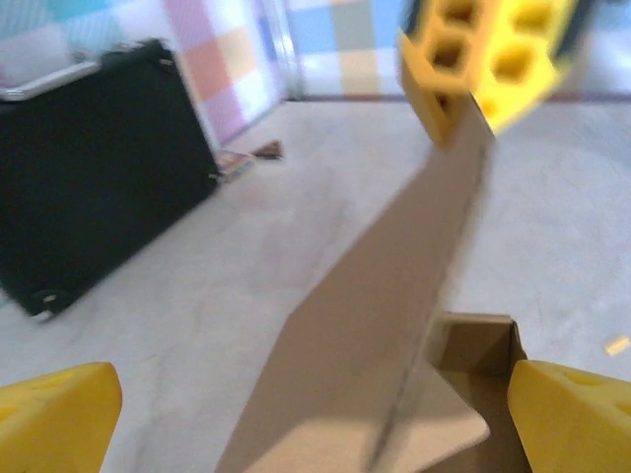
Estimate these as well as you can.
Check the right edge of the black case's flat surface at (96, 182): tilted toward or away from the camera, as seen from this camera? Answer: Away
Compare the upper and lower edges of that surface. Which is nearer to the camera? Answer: Upper
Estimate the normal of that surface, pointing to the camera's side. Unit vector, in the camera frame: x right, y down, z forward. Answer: (0.83, 0.24, -0.50)
